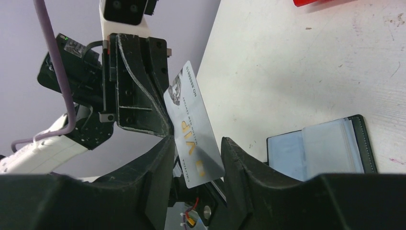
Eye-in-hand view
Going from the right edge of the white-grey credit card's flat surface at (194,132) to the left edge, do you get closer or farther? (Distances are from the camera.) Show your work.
Normal (right, down, forward): x=-0.79, y=0.07, z=-0.61
Result: Farther
